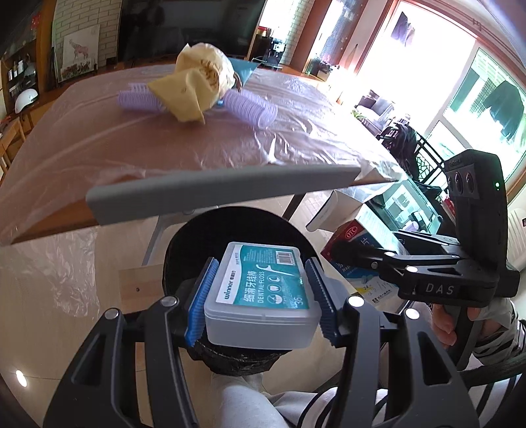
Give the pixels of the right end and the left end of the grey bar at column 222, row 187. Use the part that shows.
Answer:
column 360, row 174 and column 87, row 210
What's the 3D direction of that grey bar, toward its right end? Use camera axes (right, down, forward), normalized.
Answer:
(0.88, -0.17, 0.44)
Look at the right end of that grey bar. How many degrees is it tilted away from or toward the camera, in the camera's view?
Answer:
27° away.
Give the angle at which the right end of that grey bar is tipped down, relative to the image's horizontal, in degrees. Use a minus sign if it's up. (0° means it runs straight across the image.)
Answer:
-8
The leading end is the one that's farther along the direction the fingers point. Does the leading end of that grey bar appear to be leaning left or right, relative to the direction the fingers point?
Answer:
Right.
